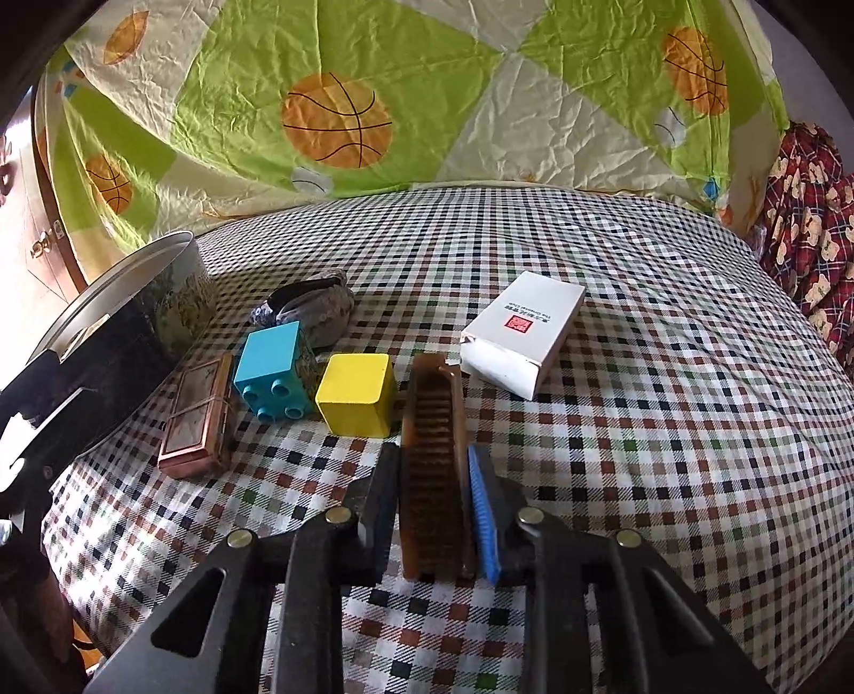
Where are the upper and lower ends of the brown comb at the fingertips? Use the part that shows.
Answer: x=432, y=353 and x=438, y=580
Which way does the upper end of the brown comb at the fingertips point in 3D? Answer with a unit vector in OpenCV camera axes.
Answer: [-0.01, -0.73, 0.68]
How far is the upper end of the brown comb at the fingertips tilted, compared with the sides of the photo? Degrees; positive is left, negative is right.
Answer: 2
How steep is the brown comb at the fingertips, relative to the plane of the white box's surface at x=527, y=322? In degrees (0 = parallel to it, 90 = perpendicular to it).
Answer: 6°.
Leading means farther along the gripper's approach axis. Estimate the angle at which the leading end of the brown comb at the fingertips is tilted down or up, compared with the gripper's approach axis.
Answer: Up by 36°.
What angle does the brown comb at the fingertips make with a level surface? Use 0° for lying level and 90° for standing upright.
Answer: 6°.
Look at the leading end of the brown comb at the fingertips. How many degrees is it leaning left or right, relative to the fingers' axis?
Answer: Left by 1°.
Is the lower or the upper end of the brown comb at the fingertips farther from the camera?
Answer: The upper end.
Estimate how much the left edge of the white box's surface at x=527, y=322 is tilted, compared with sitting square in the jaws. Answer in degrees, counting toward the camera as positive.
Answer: -5
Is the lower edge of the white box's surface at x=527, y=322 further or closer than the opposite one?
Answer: Closer.
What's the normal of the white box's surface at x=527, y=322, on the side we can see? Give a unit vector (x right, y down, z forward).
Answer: [-0.09, -0.75, -0.66]
